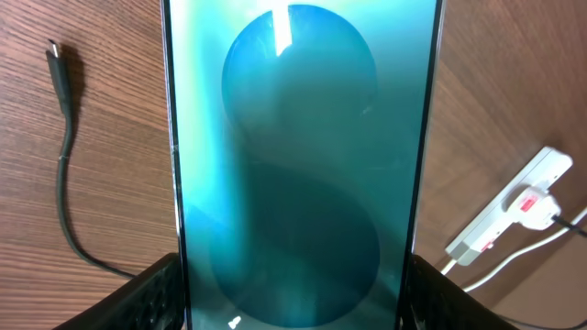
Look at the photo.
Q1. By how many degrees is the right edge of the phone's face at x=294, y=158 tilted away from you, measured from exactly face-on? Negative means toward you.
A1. 4

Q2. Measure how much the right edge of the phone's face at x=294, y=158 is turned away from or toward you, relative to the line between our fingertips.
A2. Away by 4 deg

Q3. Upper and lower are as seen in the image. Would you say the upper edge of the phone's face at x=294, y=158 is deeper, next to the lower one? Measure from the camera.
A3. No

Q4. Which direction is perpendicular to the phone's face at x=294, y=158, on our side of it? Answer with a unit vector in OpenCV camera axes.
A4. (0.06, 0.23, -0.97)

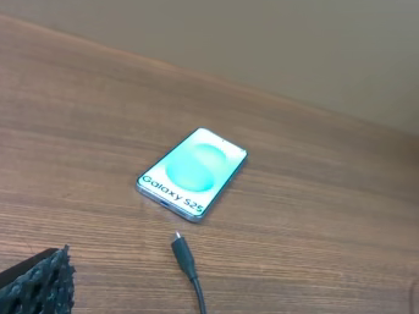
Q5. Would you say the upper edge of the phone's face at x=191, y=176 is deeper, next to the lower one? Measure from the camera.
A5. Yes

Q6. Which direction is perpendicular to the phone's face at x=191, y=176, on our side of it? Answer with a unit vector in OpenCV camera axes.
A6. (0.34, -0.76, -0.55)

